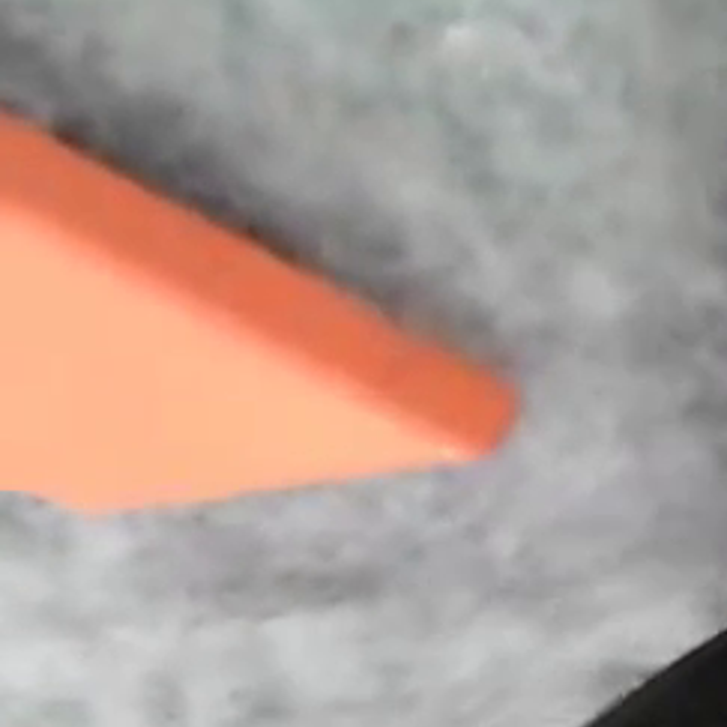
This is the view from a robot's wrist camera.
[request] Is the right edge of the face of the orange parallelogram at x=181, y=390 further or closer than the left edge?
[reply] Closer.
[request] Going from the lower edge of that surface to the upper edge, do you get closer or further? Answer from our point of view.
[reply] Closer.
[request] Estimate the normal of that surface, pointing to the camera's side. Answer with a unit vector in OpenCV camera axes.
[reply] x=-0.42, y=0.57, z=-0.71
